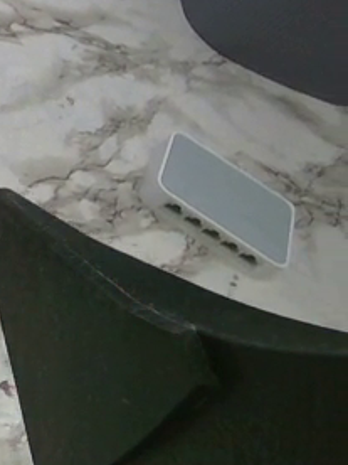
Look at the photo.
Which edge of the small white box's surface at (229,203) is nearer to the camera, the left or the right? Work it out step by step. Normal (right, down, forward): x=0.61, y=-0.45, z=-0.65
Result: Left
